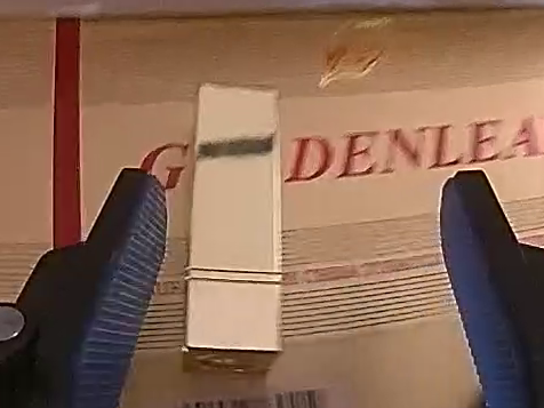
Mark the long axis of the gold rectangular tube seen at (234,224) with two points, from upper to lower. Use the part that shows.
(237,86) and (233,360)

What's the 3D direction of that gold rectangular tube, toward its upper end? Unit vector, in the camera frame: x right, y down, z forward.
(-0.01, -0.90, 0.43)

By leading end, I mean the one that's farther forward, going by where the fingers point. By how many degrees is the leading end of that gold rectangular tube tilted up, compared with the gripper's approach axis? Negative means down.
33

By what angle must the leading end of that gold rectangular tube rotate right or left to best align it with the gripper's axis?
turn it right by 2°

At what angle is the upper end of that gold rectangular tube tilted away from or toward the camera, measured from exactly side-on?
away by 25°

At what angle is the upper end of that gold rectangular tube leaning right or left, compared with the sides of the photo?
right by 1°

